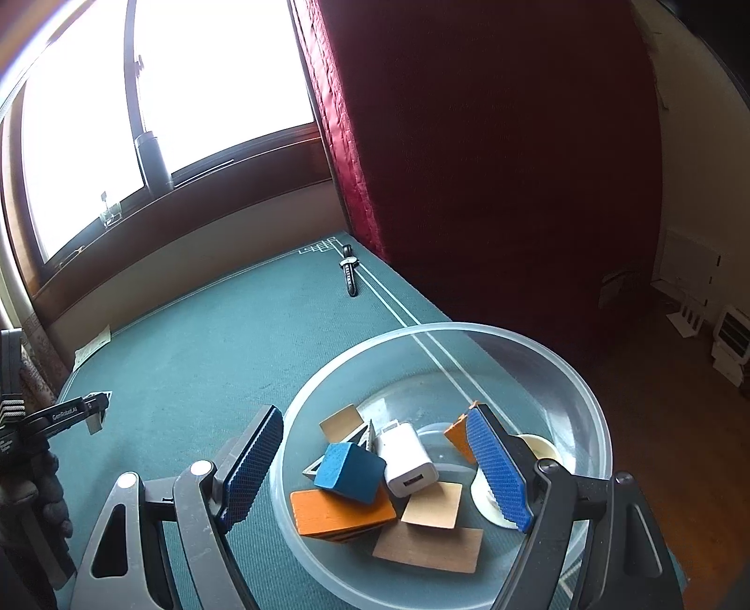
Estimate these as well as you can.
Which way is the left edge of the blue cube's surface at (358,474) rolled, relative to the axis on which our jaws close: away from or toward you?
toward
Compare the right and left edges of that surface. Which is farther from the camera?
right
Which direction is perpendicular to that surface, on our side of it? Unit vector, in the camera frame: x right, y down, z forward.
(0.56, -0.40, -0.72)
